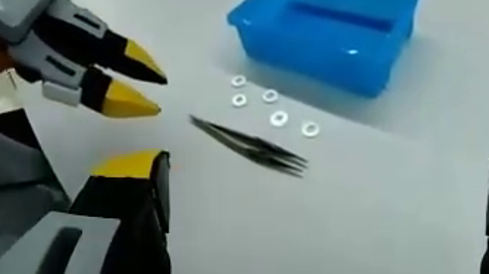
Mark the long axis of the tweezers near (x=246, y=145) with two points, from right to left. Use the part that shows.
(x=305, y=169) and (x=189, y=117)

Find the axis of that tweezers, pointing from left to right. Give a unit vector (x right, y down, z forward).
x=0.79, y=0.34, z=-0.52

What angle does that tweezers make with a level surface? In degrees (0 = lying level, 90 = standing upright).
0 degrees

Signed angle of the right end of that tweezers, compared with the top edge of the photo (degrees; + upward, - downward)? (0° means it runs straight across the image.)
-24

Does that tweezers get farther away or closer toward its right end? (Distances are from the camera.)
Closer

